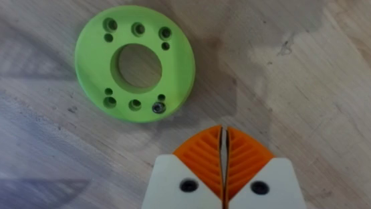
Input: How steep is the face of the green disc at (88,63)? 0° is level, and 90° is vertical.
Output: 2 deg
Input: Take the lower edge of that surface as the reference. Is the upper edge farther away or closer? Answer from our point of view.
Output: closer
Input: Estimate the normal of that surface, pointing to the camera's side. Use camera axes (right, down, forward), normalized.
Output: (0.06, 0.32, -0.94)
